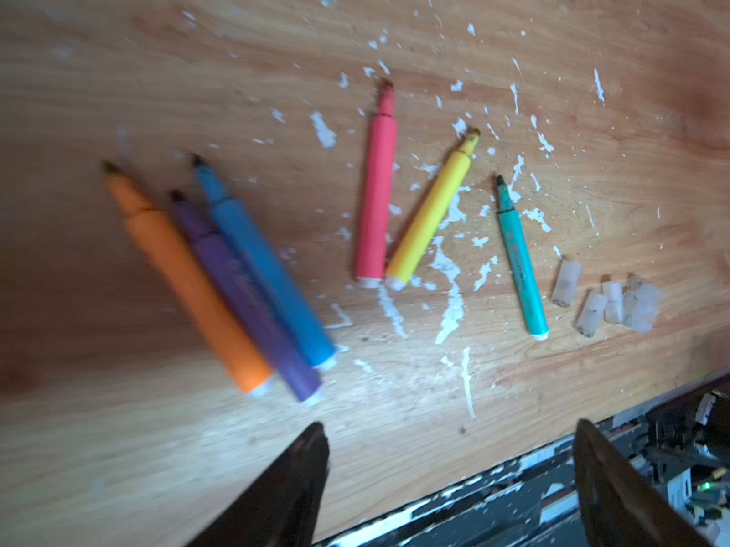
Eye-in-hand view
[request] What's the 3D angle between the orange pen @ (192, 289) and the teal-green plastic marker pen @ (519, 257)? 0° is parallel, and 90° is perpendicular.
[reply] 12°
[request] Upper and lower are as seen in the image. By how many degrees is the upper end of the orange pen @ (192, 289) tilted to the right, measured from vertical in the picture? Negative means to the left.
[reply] -35
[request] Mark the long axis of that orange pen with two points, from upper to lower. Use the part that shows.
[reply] (105, 162) and (263, 390)
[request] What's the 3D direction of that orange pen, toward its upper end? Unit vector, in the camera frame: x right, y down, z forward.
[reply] (-0.51, -0.86, -0.09)
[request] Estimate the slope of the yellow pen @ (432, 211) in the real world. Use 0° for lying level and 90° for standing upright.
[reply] 1°
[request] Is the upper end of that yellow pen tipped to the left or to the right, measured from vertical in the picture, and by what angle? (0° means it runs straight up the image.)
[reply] right by 29°
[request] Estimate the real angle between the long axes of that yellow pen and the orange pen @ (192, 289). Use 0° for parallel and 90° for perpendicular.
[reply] 62°
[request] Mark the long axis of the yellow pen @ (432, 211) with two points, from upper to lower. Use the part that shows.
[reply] (478, 129) and (390, 287)
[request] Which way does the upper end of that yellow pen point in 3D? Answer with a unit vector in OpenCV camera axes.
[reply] (0.51, -0.86, 0.06)
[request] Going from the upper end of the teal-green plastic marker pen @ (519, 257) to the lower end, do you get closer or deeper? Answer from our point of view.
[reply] deeper
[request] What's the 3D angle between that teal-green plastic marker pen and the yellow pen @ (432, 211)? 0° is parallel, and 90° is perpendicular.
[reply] 50°
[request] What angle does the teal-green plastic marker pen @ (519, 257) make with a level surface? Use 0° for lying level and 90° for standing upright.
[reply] 1°
